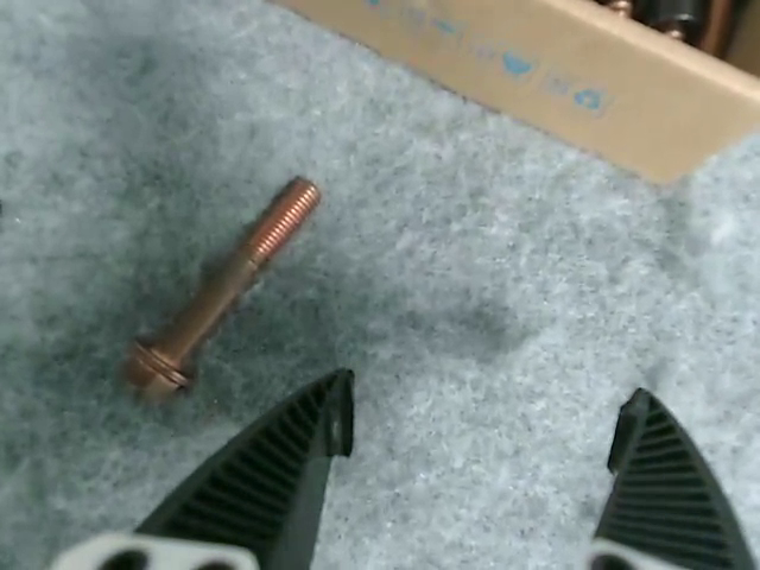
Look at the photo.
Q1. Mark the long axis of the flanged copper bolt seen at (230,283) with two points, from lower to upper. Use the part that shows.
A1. (140,393) and (312,182)

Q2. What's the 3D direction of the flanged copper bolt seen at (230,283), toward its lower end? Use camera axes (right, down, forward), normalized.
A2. (-0.57, 0.79, -0.24)

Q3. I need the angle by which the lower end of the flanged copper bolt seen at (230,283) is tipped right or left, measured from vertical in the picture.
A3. 39° left.

